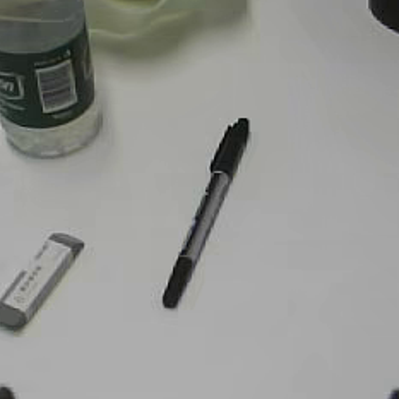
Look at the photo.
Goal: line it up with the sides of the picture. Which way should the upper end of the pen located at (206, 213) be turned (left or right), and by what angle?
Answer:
Turn it left by 21°
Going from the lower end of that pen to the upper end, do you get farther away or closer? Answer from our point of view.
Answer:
Farther away
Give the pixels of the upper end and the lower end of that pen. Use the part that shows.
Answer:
(243, 118) and (168, 308)
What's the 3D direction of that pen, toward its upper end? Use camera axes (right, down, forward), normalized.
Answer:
(0.29, -0.72, 0.62)
